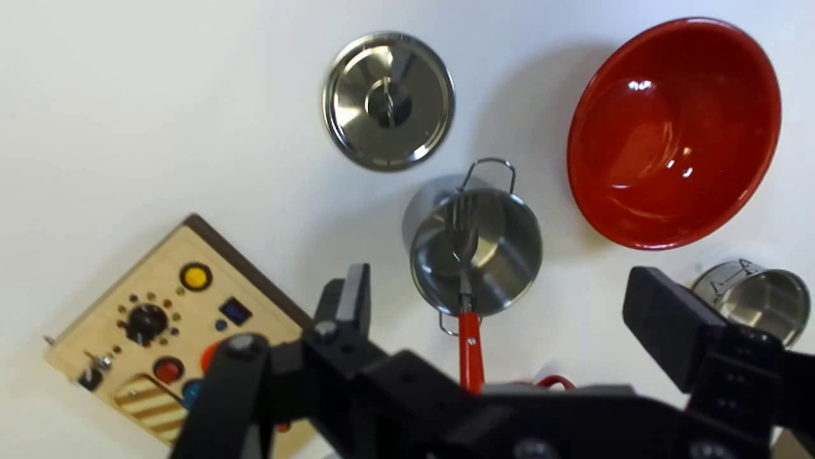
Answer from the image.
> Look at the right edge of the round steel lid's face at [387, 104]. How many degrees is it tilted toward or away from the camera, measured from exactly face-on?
Away by 4°.
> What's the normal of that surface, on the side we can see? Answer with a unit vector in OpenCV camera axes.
[0.12, 0.29, -0.95]
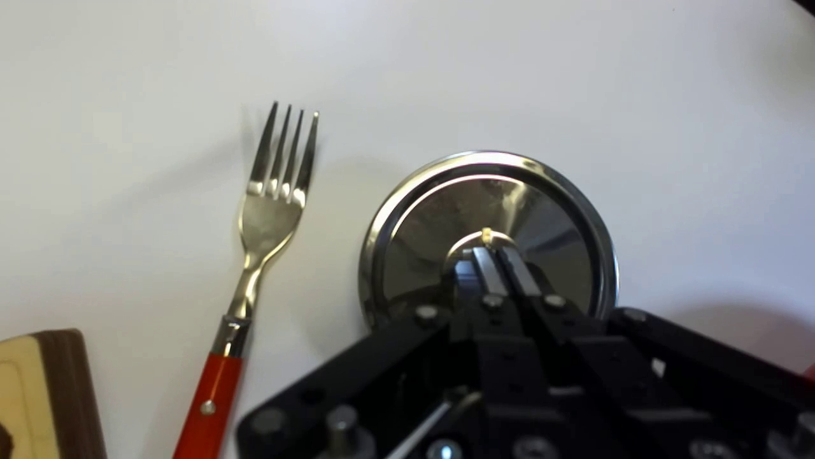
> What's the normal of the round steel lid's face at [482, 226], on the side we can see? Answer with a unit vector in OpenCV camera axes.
[-0.01, 0.03, -1.00]
